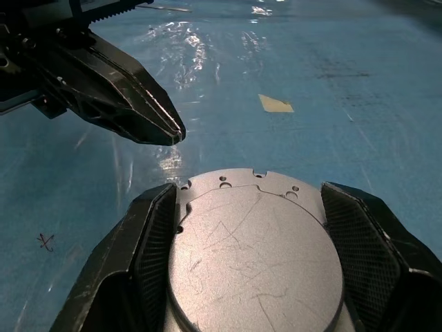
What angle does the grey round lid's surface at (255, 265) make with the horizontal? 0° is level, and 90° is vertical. 3 degrees.
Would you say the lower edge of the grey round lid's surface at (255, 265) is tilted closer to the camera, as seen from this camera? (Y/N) Y
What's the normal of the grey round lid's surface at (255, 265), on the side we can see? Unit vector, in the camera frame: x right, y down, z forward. x=0.00, y=-0.73, z=-0.68
